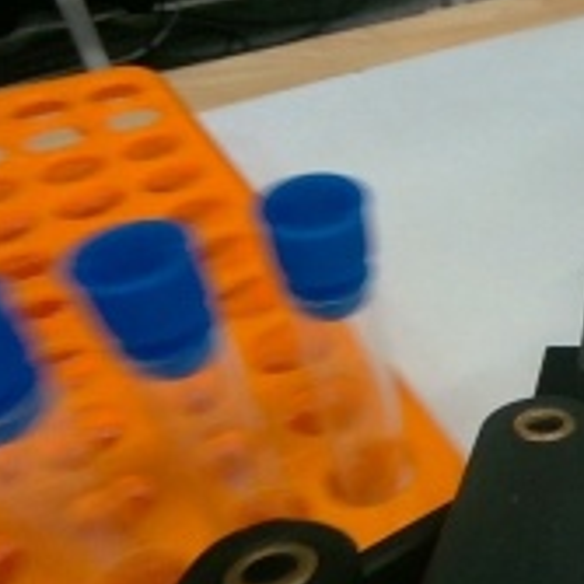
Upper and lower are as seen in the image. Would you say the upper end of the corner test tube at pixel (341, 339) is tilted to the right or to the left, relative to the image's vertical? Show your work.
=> Ends: upper (302, 176); lower (381, 501)
Result: Left.
